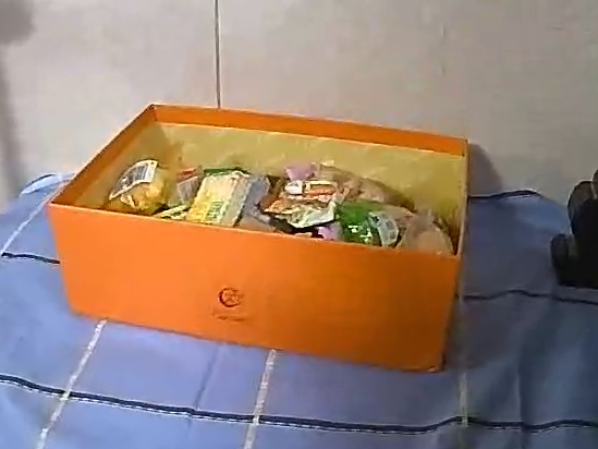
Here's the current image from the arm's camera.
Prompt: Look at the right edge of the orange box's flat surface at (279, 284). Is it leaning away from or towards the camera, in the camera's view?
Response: Towards the camera.

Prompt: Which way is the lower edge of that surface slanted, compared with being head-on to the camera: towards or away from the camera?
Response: Away from the camera.

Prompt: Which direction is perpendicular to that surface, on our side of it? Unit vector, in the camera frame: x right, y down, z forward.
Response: [-0.22, 0.53, -0.82]

